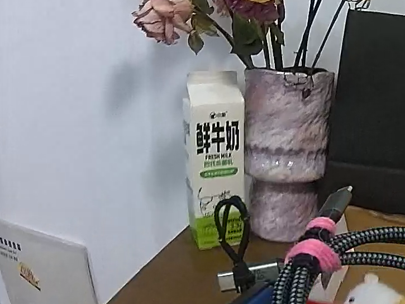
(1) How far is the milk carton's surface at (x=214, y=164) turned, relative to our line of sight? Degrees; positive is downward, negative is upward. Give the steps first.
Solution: Normal (right, down, forward): x=0.17, y=0.23, z=-0.96
Result: 15
